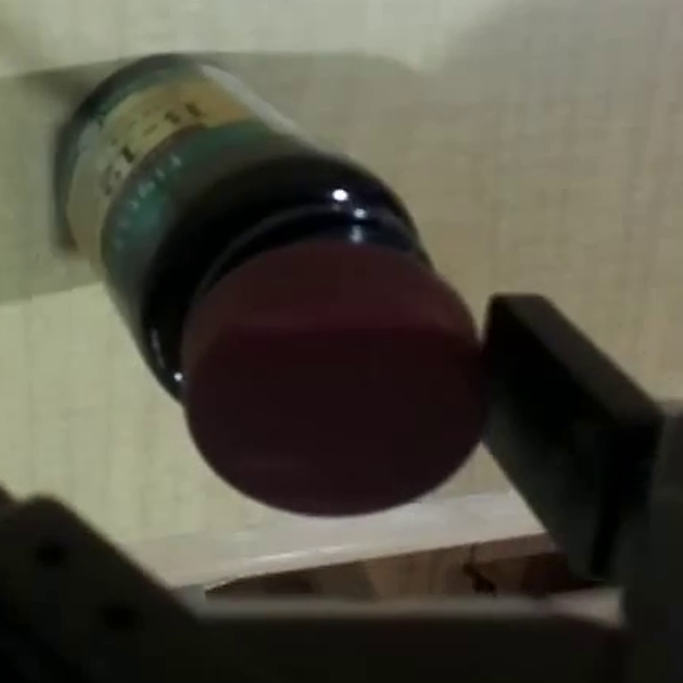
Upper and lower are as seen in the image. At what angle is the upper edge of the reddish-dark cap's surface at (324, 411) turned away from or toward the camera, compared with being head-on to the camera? Toward by 30°.
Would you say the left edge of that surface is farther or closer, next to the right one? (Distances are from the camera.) Closer.
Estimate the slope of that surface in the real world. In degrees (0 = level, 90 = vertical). 15°.
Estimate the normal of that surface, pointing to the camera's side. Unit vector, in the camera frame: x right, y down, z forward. (0.16, 0.44, -0.88)
